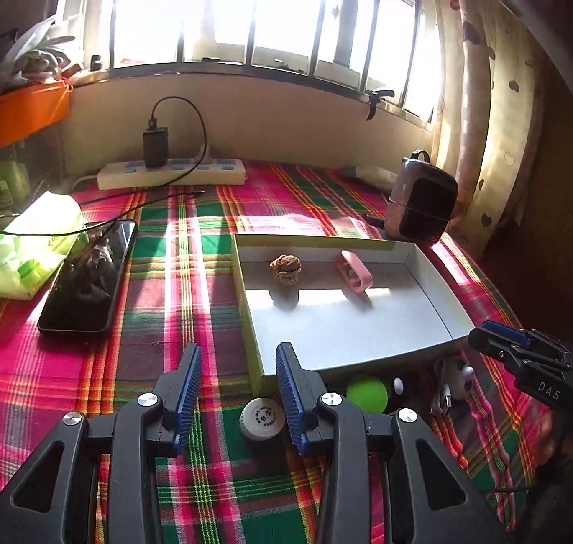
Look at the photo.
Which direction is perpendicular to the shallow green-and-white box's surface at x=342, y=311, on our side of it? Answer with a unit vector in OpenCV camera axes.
(0.22, -0.73, -0.65)
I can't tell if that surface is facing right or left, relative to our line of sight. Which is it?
right
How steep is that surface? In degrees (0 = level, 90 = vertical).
1 degree
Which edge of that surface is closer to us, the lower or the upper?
the lower edge
